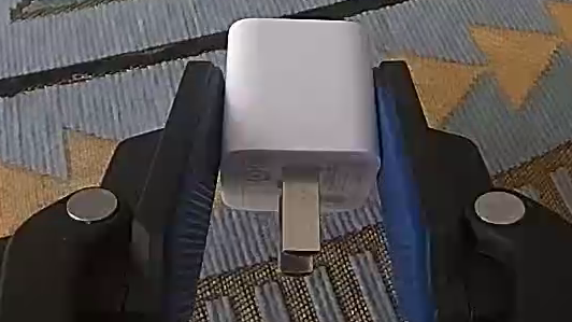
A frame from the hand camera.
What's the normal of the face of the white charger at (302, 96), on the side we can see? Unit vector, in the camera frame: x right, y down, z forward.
(-0.01, -0.40, -0.91)
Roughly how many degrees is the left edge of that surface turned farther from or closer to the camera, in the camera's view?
0 deg.
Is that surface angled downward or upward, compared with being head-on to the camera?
Upward.
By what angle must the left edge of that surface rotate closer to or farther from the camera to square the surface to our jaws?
Turn it closer to the camera by 1 deg.
